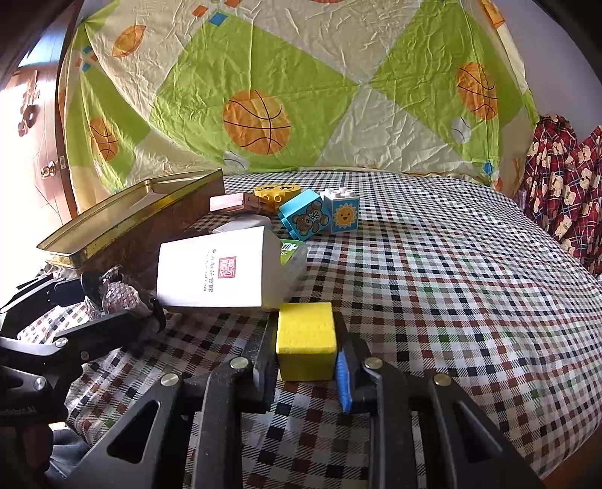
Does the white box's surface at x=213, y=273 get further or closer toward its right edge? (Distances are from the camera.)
Closer
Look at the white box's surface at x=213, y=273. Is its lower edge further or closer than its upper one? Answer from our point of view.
Closer
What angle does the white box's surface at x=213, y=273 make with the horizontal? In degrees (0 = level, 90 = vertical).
40°
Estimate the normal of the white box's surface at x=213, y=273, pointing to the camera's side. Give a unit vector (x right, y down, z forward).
(-0.22, -0.37, -0.90)
